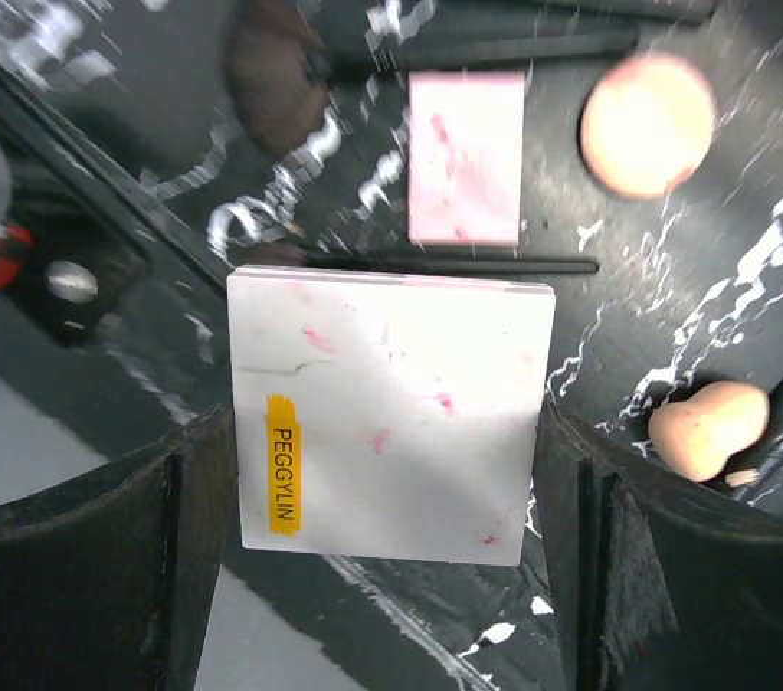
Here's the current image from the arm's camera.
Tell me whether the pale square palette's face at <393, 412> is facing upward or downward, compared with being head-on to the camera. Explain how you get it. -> Normal (right, down, forward): x=-0.05, y=0.28, z=-0.96
Result: downward
